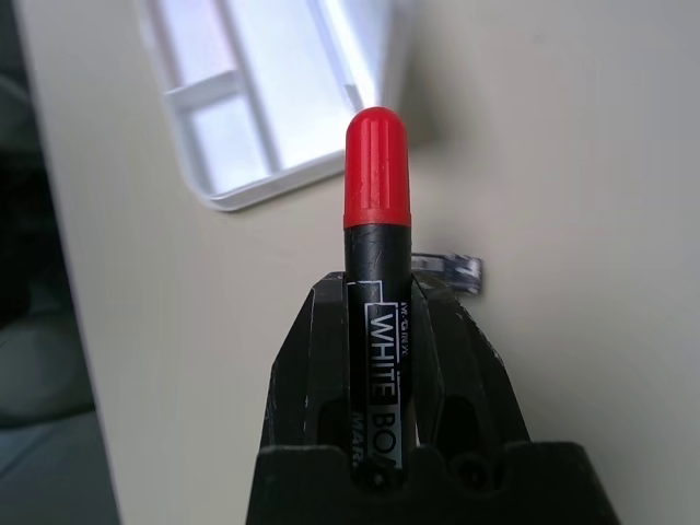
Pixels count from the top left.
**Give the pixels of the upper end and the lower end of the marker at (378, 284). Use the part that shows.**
(376, 107) and (379, 468)

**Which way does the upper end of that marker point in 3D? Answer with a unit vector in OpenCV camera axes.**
[0.00, -0.98, 0.18]

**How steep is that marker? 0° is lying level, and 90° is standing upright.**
1°

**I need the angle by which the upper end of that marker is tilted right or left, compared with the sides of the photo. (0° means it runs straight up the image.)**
1° left

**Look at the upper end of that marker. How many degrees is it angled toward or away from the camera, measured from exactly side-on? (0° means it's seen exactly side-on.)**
9° away

